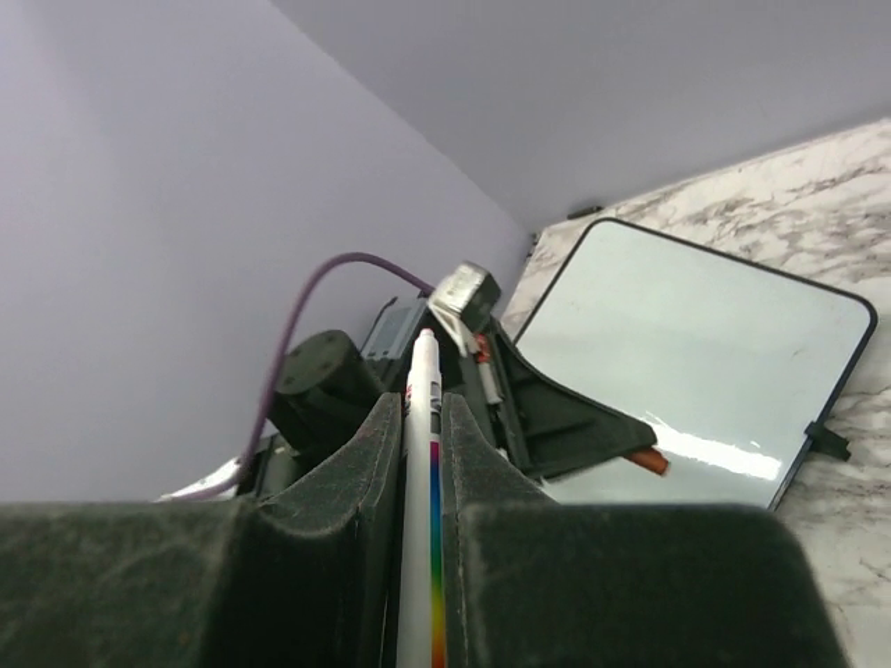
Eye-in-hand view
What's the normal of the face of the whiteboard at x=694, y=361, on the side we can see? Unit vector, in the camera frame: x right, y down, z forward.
(-0.41, -0.40, -0.82)

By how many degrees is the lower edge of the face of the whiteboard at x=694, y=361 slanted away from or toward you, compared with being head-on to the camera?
toward by 21°

